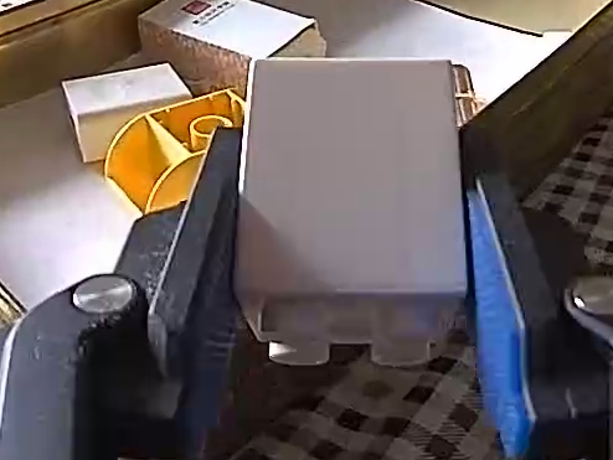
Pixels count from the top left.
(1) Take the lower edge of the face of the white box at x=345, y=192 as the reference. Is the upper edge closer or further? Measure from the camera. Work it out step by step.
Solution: Normal (right, down, forward): x=-0.08, y=-0.29, z=-0.95
Result: Further.
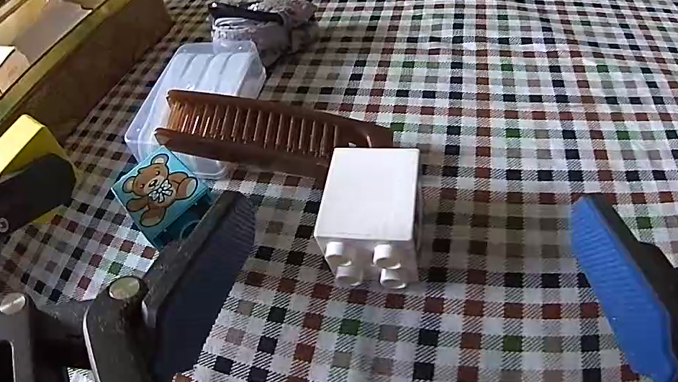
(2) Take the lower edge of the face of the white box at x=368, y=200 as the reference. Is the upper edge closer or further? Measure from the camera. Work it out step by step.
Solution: Normal (right, down, forward): x=-0.19, y=-0.59, z=-0.79
Result: Further.
